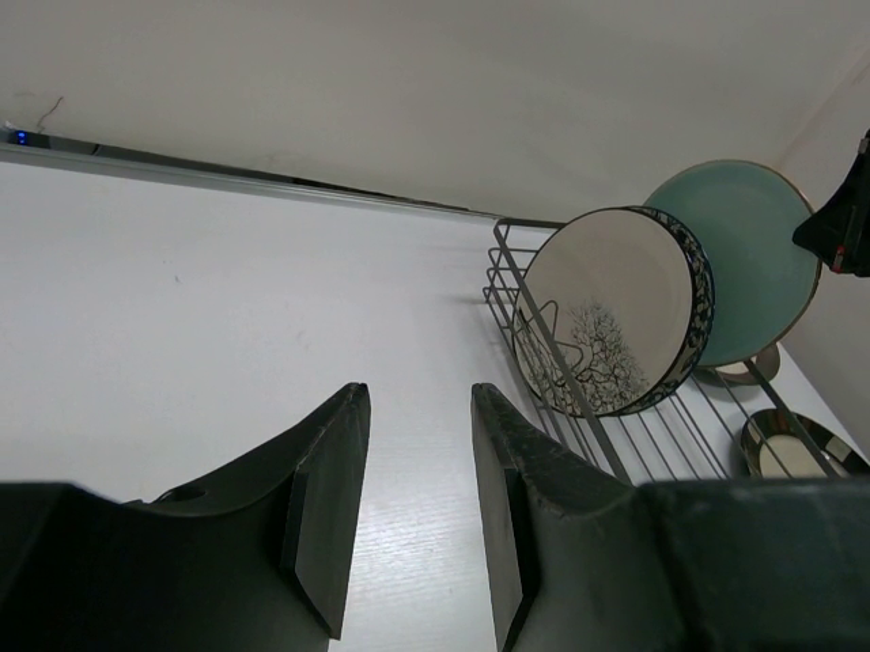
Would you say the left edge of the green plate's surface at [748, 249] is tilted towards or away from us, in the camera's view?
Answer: away
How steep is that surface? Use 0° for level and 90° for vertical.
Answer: 81°
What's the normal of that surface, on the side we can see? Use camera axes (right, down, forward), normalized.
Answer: [-0.81, -0.04, -0.58]
